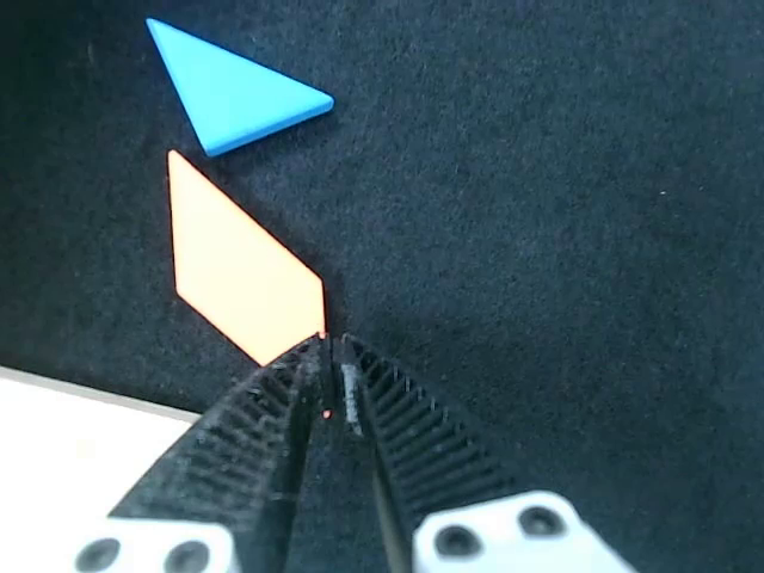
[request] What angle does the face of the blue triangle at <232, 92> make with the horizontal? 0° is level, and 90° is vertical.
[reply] 4 degrees
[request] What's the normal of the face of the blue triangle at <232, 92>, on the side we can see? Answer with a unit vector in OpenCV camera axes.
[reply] [0.16, -0.05, -0.99]
